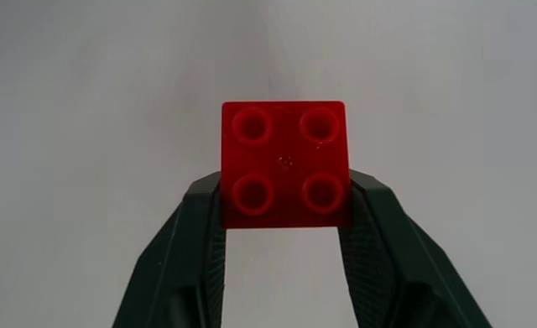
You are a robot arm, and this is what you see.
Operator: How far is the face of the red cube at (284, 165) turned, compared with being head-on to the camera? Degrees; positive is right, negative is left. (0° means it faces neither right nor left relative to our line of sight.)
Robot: 3
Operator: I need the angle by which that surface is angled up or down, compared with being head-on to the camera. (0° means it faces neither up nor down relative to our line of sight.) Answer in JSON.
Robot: {"direction": "up", "degrees": 2}
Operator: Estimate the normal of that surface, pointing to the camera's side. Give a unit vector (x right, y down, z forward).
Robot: (0.01, -0.03, -1.00)
